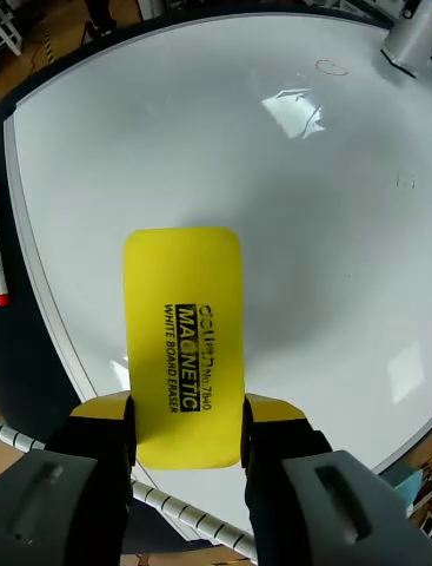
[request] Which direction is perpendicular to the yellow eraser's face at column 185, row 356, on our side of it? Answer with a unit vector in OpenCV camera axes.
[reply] x=0.16, y=-0.10, z=-0.98
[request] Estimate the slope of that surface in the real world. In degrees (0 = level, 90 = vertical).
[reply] 8 degrees.
